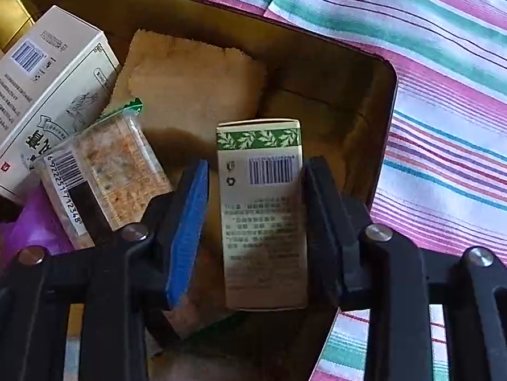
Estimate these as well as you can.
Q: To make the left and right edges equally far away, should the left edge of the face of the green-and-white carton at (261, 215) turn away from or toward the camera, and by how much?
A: turn it 1 degree toward the camera
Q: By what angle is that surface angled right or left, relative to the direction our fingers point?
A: 3 degrees left
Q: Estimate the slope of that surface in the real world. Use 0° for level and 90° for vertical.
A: 26 degrees
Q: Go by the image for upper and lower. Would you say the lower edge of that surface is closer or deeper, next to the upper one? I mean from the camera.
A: deeper
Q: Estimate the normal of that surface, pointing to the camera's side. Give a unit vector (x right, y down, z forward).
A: [-0.05, 0.21, -0.98]
